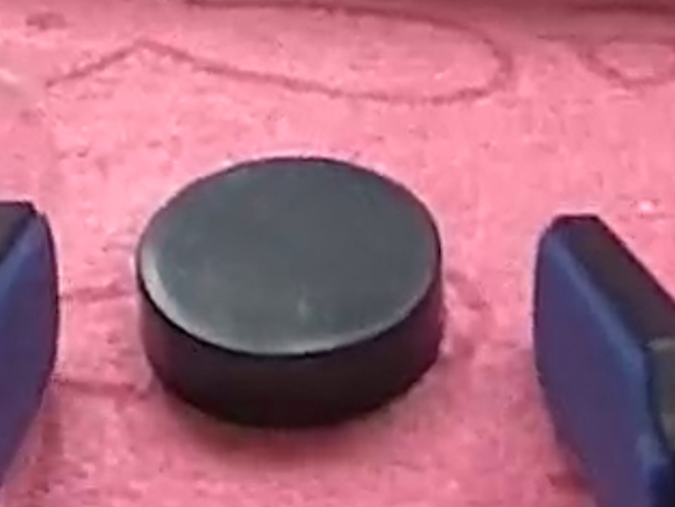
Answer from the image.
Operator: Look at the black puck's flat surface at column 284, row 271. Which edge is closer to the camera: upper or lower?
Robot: lower
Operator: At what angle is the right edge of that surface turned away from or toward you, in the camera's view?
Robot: 3 degrees toward
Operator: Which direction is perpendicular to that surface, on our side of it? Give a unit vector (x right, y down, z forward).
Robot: x=-0.02, y=-0.73, z=-0.68
